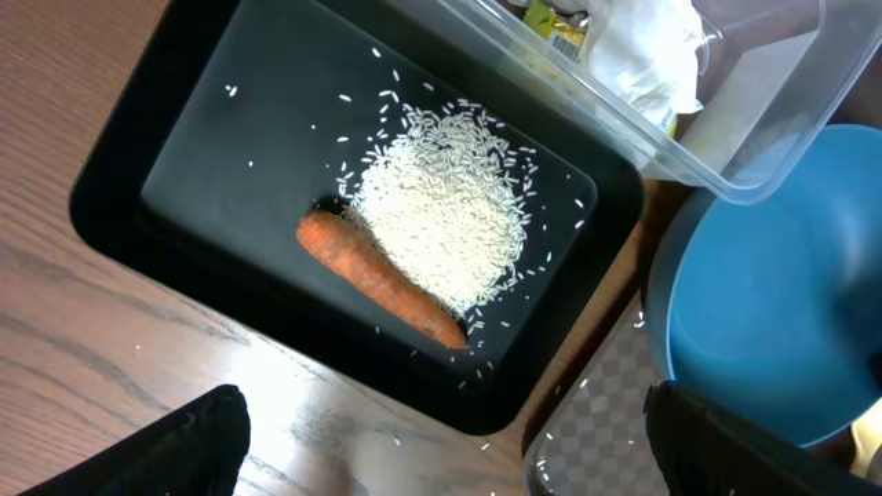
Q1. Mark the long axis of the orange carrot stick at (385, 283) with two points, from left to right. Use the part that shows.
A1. (302, 218) and (465, 347)

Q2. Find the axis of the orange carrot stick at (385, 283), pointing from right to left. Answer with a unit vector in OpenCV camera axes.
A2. [-0.71, -0.62, -0.32]

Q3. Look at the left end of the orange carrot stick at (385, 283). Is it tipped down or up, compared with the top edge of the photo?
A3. up

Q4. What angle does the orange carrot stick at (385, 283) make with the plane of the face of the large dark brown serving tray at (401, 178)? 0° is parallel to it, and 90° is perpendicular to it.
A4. 9°

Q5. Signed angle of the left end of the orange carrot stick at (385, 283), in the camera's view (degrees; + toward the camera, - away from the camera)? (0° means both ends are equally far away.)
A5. 17

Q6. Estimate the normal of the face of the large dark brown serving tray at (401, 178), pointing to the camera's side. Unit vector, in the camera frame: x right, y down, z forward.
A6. [0.10, 0.14, -0.99]

